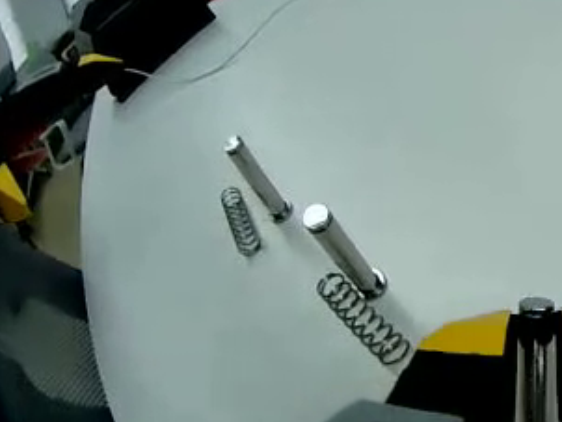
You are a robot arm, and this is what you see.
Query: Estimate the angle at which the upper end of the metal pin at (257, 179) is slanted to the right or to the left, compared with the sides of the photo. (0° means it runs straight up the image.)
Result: Left by 35 deg.
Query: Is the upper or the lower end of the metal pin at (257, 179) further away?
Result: Lower.
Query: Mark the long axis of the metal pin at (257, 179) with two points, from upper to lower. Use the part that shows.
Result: (229, 138) and (287, 218)
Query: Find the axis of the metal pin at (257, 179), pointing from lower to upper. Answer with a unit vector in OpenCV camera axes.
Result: x=-0.49, y=-0.59, z=-0.64
